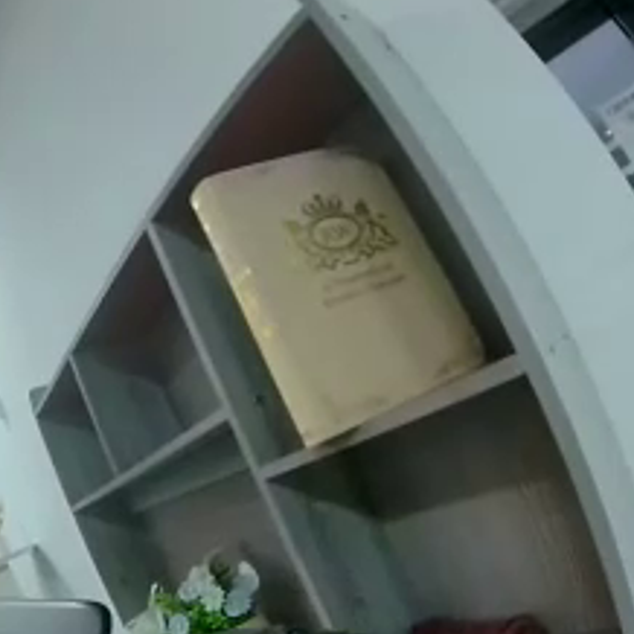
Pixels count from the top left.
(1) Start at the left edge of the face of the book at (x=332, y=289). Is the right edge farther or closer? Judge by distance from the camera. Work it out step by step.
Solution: Normal (right, down, forward): x=0.24, y=-0.38, z=-0.89
Result: Farther
